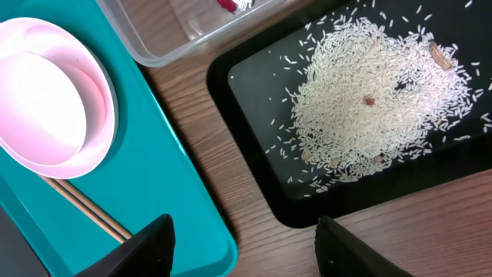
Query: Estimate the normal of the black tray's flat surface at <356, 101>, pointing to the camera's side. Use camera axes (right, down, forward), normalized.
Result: (-0.16, 0.28, -0.95)
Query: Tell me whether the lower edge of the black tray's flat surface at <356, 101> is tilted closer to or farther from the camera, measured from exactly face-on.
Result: farther from the camera
